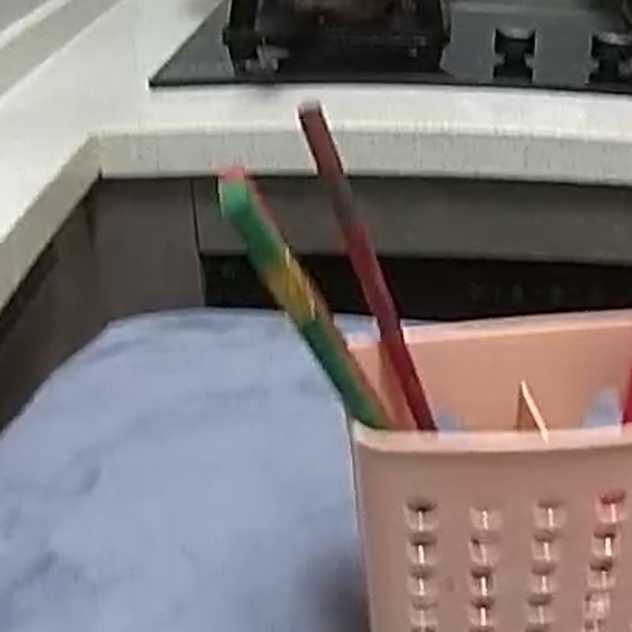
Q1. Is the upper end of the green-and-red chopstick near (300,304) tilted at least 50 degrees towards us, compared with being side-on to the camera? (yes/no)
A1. No

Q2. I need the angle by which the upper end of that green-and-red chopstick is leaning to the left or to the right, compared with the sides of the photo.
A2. To the left by 32 degrees

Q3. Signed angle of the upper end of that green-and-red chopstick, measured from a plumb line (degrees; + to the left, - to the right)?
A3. 23

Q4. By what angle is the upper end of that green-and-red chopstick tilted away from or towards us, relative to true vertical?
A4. Towards us by 5 degrees

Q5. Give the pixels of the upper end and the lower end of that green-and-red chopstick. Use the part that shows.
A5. (221,176) and (380,432)

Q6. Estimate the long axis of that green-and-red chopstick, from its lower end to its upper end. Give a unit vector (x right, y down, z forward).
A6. [-0.44, -0.72, -0.53]

